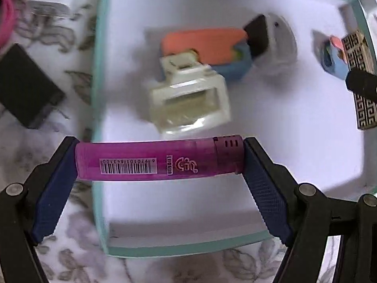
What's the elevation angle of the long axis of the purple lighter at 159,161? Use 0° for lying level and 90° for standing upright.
5°
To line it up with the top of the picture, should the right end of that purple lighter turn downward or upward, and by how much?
turn it 3° down
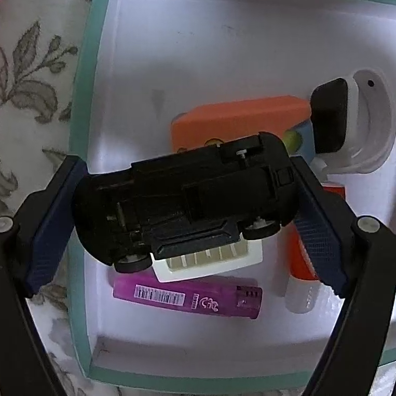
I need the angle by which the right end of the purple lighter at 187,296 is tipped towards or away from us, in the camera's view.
3° away
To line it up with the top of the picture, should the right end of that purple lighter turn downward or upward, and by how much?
turn it 7° up
